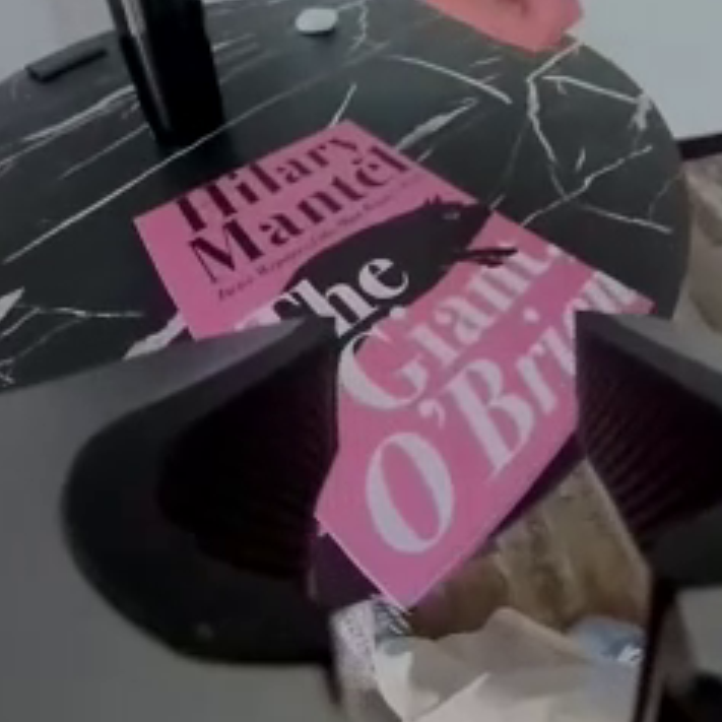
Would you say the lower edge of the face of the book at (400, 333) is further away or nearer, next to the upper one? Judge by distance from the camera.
Nearer
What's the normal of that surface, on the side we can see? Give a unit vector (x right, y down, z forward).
[-0.14, -0.49, -0.86]
